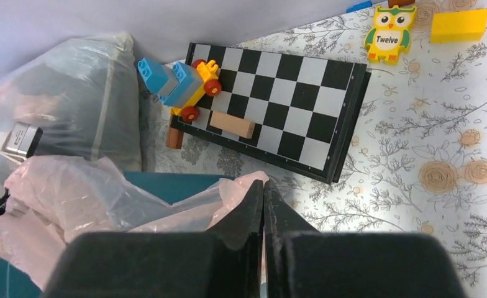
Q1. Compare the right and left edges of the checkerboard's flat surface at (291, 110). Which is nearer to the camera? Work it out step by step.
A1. Normal (right, down, forward): x=-0.56, y=-0.04, z=-0.82
Result: Right.

